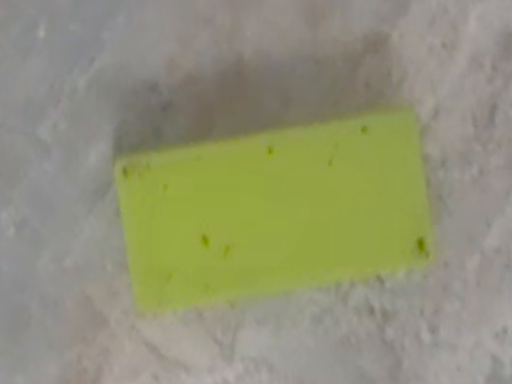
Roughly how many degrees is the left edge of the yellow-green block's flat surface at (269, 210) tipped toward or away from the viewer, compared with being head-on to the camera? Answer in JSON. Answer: {"direction": "toward", "degrees": 8}
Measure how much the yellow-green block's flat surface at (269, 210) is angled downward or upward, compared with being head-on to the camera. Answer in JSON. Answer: {"direction": "down", "degrees": 6}
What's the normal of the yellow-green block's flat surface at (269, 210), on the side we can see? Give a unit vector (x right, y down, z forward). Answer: [0.13, 0.09, -0.99]
